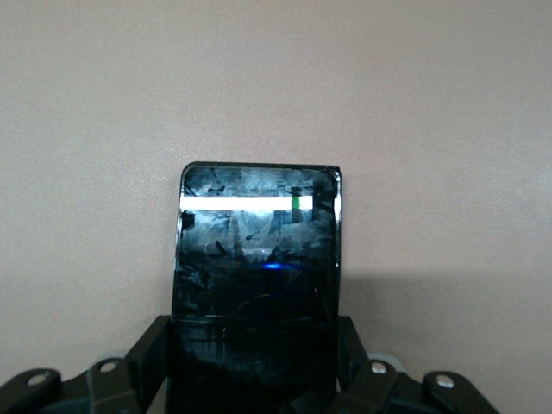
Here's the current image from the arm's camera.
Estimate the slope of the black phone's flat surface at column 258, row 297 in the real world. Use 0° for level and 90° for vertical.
1 degree

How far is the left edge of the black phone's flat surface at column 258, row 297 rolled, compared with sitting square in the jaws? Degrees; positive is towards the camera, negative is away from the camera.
0

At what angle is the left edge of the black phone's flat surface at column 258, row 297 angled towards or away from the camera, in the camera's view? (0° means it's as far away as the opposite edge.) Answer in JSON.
{"direction": "away", "degrees": 3}

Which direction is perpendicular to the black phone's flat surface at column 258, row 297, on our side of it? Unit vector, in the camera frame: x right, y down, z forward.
(0.00, -0.11, -0.99)

